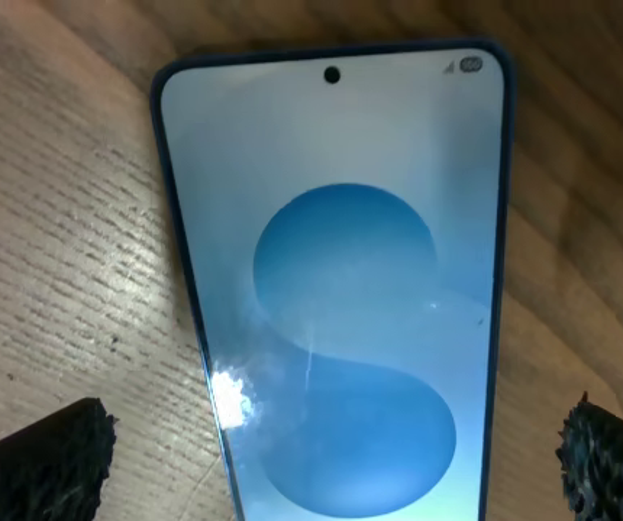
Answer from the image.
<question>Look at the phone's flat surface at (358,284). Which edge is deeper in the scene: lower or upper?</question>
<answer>Lower.</answer>
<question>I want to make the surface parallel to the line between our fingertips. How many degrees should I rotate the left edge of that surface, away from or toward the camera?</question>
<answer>Turn it away from the camera by 4°.</answer>
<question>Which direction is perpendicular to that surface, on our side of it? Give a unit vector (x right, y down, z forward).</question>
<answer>x=0.00, y=0.35, z=-0.94</answer>
